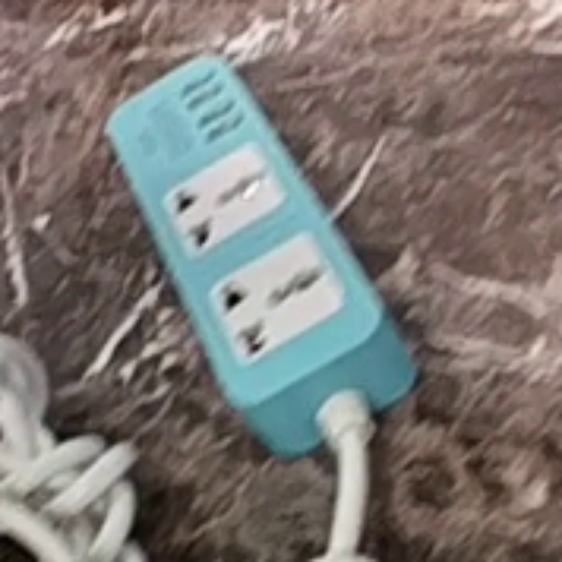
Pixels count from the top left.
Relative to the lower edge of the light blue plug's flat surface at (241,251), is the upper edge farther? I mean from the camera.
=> Yes
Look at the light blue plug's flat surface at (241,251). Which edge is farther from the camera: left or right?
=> The left edge
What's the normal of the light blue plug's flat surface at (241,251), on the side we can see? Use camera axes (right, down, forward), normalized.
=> (-0.41, -0.57, -0.72)
